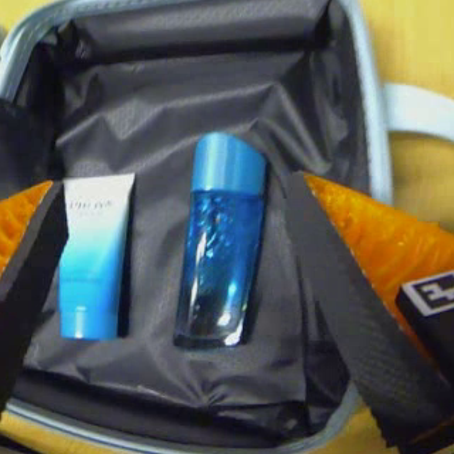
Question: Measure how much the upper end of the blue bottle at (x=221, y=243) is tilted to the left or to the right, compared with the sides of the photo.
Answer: Right by 7°

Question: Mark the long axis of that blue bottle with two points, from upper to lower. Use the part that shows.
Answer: (x=232, y=134) and (x=206, y=349)

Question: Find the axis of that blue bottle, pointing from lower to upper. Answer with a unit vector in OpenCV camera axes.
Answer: [0.08, -1.00, 0.02]

